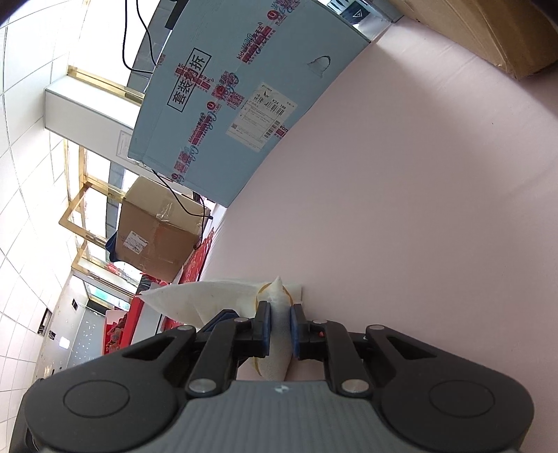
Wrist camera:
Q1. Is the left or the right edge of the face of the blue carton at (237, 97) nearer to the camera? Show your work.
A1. Normal (right, down, forward): x=-0.12, y=0.72, z=-0.68
Result: Right

